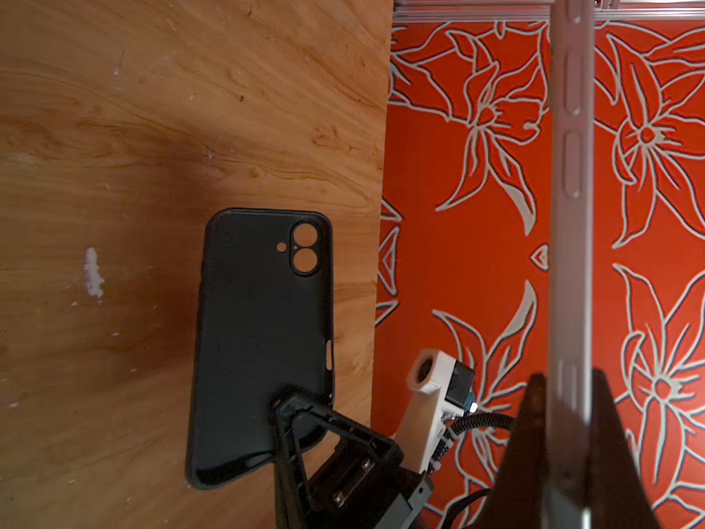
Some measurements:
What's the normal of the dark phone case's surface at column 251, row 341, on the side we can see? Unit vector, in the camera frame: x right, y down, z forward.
(0.54, -0.03, -0.84)
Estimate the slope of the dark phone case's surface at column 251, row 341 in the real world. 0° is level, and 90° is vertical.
30 deg
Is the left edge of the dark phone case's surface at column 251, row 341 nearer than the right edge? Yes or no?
yes
